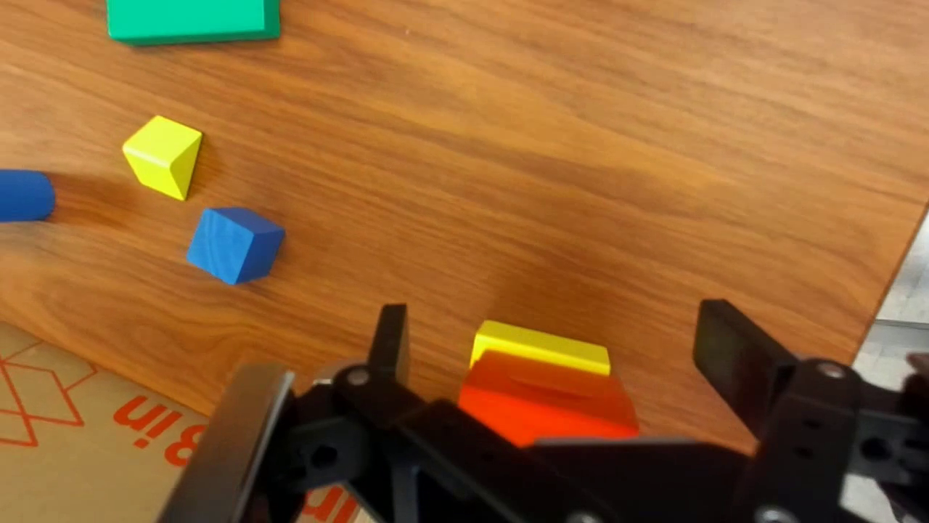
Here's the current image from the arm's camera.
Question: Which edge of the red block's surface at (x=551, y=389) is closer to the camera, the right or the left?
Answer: left

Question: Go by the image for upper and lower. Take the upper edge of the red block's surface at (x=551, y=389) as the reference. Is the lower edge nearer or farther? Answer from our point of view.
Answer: nearer

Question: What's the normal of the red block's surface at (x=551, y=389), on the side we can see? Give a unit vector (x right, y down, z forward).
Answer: [0.16, -0.98, -0.10]

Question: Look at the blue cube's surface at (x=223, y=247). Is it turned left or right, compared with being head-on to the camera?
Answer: left

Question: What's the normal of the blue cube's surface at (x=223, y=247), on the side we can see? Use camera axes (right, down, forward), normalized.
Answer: [-0.21, 0.11, -0.97]

